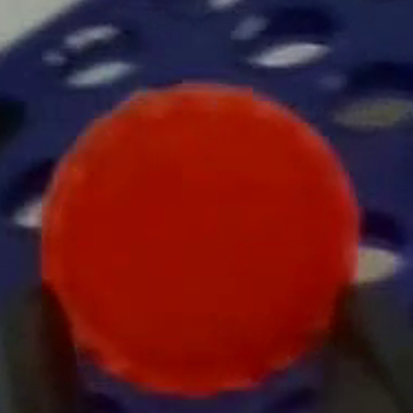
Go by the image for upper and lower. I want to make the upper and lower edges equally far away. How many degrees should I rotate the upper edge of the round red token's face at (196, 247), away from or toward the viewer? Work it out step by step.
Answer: Normal (right, down, forward): x=0.08, y=0.07, z=-0.99
Result: Turn it away from the viewer by 6°.
